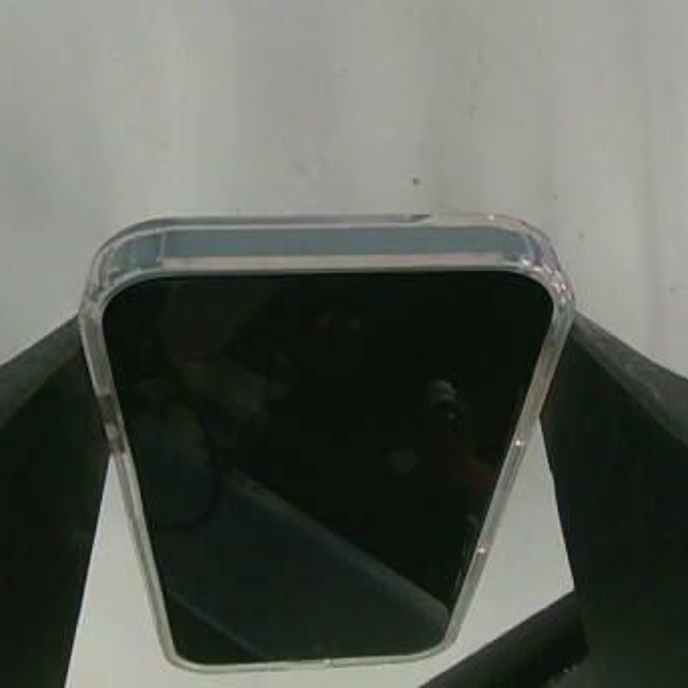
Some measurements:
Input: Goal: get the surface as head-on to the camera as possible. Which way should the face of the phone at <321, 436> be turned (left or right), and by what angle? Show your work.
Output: Normal (right, down, forward): [0.09, 0.68, -0.73]
Result: turn it left by 6°
